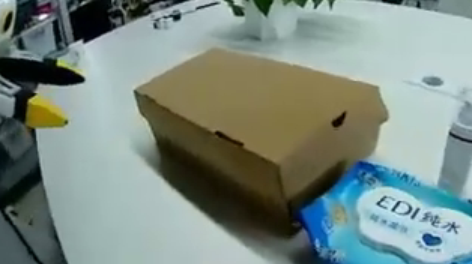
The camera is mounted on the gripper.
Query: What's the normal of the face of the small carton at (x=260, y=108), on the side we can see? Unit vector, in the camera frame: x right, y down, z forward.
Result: (-0.23, -0.81, -0.54)
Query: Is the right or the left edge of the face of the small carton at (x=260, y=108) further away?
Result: left
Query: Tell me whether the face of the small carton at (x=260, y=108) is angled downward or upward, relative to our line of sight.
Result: up
